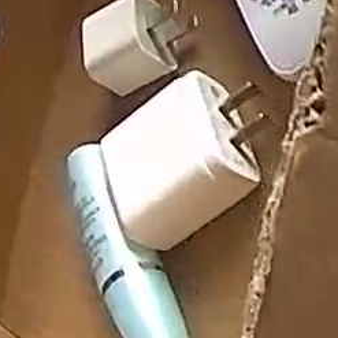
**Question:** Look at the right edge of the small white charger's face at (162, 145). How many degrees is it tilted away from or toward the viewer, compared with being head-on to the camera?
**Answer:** toward by 42 degrees

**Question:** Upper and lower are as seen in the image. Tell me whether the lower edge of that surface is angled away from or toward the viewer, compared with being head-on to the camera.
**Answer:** toward

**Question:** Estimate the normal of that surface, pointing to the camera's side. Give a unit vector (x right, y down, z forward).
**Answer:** (-0.64, -0.29, -0.71)

